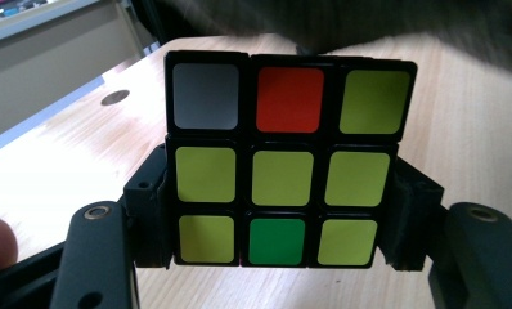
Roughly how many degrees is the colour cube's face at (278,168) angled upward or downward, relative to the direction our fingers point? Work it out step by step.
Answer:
Normal (right, down, forward): [0.04, 0.27, -0.96]
Fingers: [-0.06, -0.30, 0.95]
Result: upward by 2°
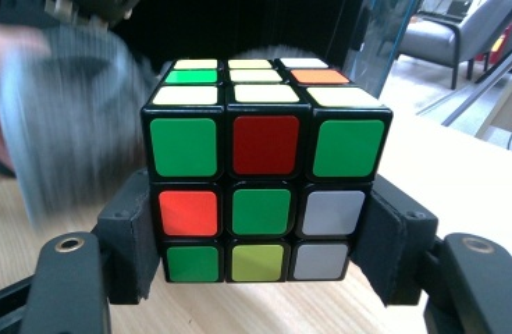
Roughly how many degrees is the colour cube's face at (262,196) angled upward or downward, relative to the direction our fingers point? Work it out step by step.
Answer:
Normal (right, down, forward): [0.11, 0.48, -0.87]
Fingers: [-0.09, -0.31, 0.95]
Result: downward by 11°
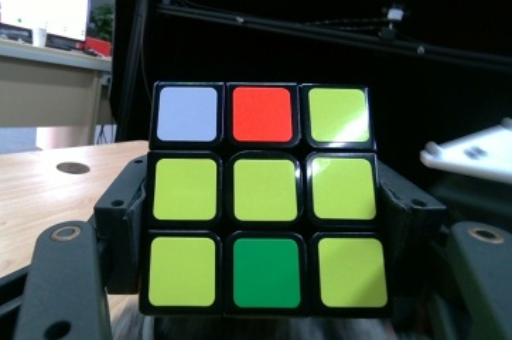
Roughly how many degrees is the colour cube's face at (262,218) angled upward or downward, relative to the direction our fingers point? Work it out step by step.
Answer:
Normal (right, down, forward): [0.02, -0.23, -0.97]
Fingers: [-0.11, -0.30, 0.95]
Result: upward by 31°
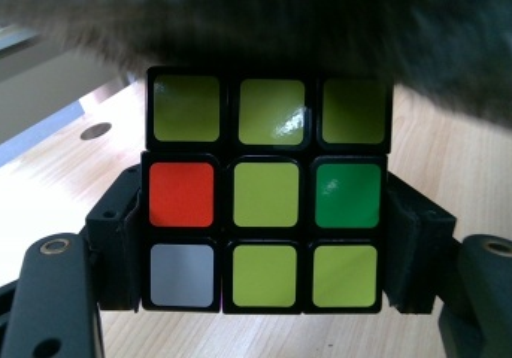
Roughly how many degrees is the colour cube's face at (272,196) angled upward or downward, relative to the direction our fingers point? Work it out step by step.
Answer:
Normal (right, down, forward): [0.08, 0.05, -1.00]
Fingers: [-0.11, -0.30, 0.95]
Result: upward by 15°
